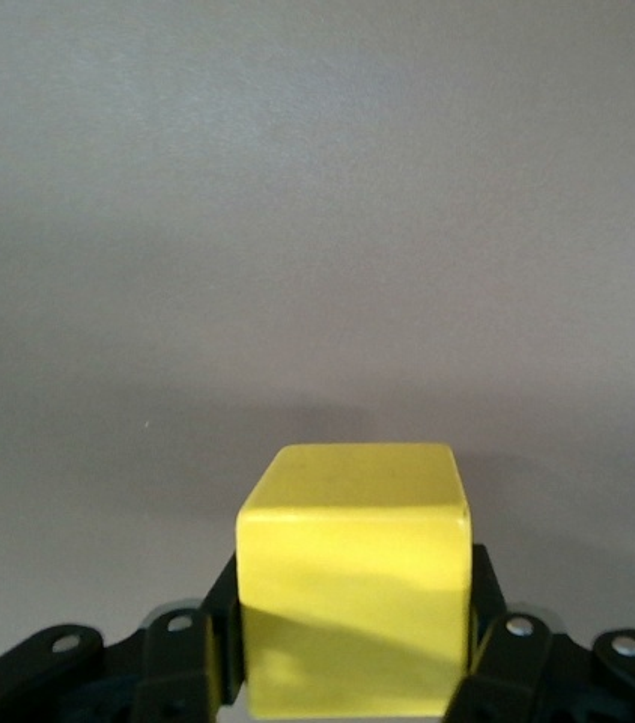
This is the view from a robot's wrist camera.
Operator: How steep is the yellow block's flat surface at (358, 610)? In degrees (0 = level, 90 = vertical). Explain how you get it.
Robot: Normal (right, down, forward): x=-0.13, y=0.11, z=-0.99
Up: x=-0.17, y=0.16, z=-0.97
Result: 4°
